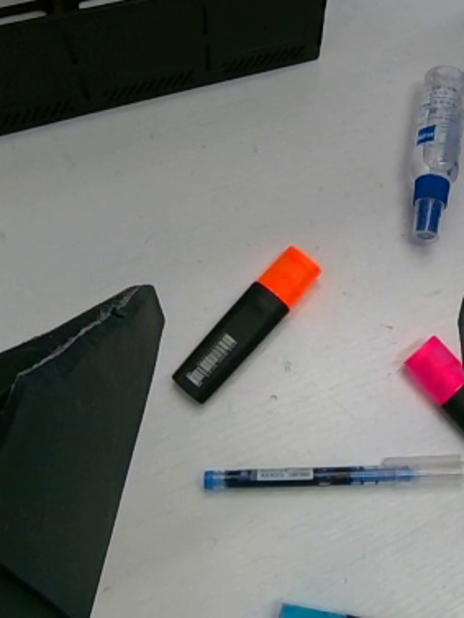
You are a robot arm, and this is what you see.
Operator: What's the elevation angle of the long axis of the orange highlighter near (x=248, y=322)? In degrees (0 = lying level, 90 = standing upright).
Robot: 2°.
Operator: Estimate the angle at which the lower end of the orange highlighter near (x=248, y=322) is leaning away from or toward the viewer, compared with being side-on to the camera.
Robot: Toward the viewer by 11°.
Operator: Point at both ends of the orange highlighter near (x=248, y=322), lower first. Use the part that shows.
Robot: (x=184, y=390) and (x=309, y=257)
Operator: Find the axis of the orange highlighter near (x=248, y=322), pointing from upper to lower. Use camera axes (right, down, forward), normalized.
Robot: [-0.68, 0.71, -0.19]
